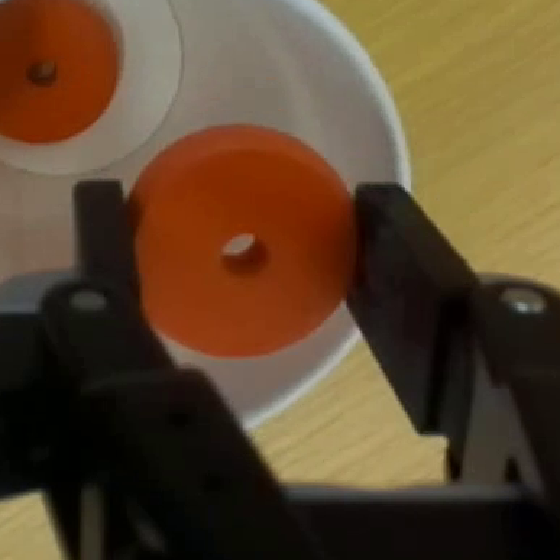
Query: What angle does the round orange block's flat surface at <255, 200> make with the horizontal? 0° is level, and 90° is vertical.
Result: 4 degrees
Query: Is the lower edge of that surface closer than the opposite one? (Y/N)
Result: N
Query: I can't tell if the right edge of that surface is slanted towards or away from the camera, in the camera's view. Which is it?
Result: away
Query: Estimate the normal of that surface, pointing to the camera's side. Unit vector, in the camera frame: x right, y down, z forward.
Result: x=0.26, y=0.39, z=-0.88
